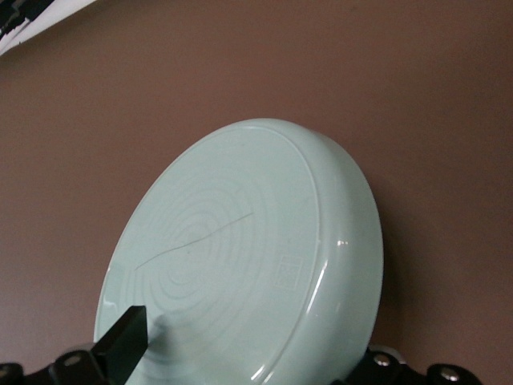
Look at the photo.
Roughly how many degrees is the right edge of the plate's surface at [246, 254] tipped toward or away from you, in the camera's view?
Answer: 40 degrees toward me.
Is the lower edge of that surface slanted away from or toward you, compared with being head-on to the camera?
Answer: Toward me.
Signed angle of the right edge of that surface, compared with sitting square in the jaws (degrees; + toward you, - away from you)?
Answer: 35
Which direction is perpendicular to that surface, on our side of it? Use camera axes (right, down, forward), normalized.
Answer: [-0.59, -0.42, -0.69]
